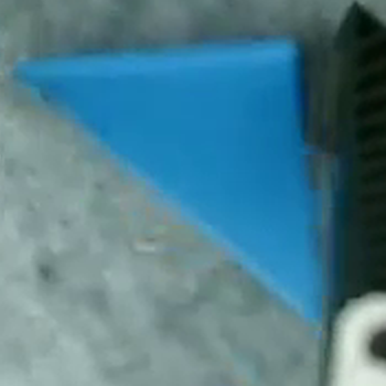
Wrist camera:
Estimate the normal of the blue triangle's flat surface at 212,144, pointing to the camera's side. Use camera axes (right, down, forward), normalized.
x=-0.07, y=0.33, z=-0.94
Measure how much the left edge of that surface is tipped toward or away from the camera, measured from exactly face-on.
3 degrees away from the camera
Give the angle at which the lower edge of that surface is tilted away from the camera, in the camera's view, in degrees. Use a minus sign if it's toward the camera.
16
